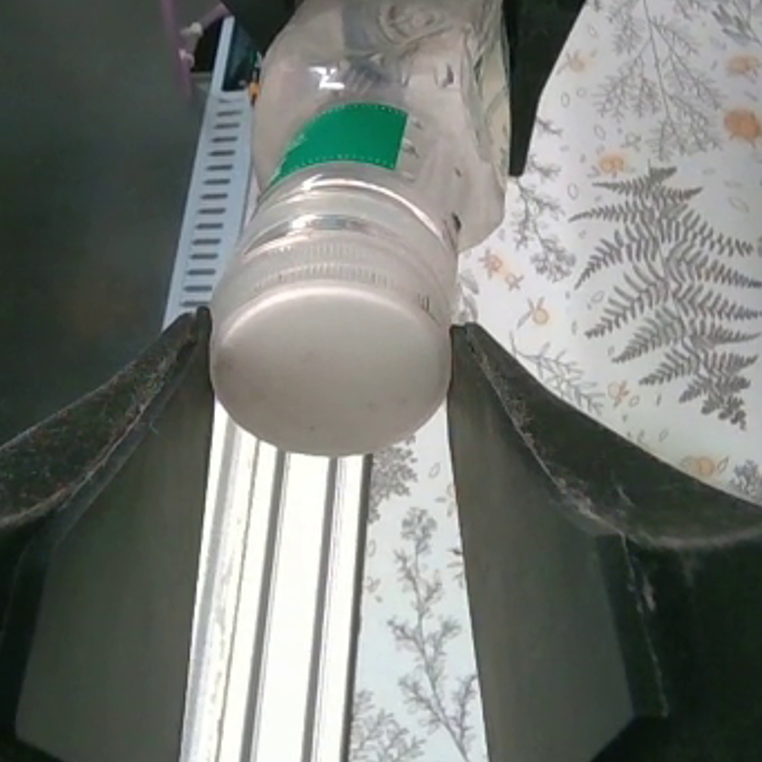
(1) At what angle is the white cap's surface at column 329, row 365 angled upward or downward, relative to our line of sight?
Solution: 40 degrees down
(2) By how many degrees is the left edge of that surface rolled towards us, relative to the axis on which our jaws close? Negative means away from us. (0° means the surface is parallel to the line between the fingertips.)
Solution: -1
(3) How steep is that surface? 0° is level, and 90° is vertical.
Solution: 60 degrees
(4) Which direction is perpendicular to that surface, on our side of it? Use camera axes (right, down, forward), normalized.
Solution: [0.01, 0.65, -0.76]
